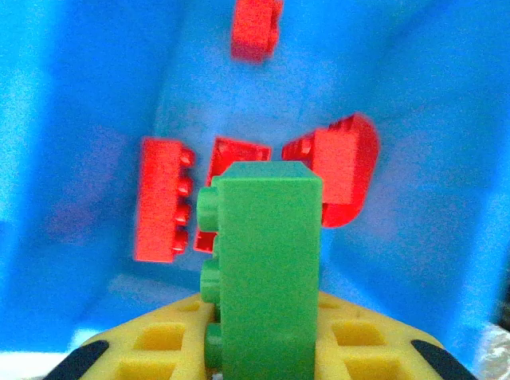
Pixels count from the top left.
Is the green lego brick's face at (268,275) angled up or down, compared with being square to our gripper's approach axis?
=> up
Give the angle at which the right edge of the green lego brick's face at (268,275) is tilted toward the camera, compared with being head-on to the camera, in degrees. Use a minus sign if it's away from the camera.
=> 0
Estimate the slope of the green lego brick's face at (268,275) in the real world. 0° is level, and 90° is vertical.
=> 9 degrees
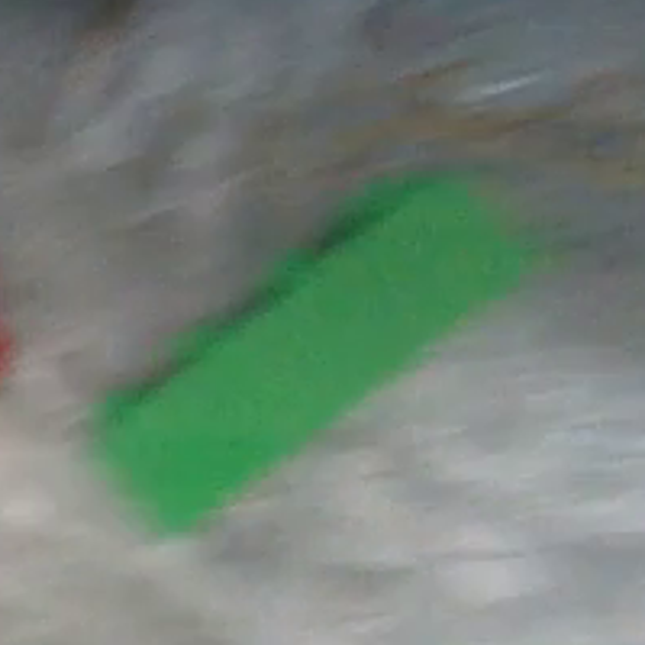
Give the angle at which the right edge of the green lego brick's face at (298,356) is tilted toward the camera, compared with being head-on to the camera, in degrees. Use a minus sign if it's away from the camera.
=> -6
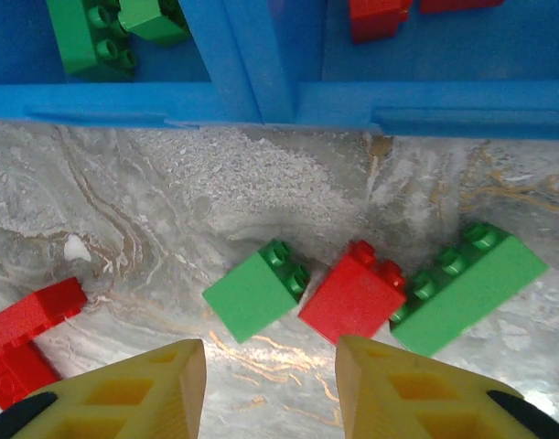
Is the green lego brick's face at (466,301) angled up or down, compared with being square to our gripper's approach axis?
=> up
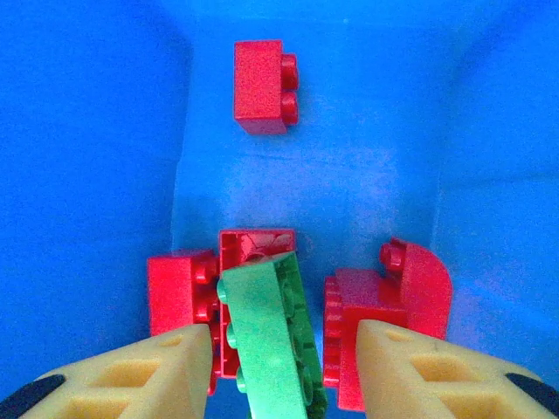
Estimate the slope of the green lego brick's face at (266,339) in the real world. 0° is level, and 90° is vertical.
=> 2 degrees
